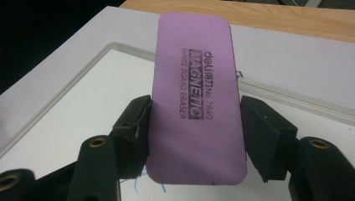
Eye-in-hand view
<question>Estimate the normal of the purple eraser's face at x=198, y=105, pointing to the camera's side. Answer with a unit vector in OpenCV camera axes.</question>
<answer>[0.01, -0.32, -0.95]</answer>
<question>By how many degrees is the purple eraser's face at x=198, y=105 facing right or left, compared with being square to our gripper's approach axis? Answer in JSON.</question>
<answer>{"direction": "none", "degrees": 0}</answer>
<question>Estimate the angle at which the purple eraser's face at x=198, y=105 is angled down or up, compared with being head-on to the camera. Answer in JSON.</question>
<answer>{"direction": "up", "degrees": 17}</answer>
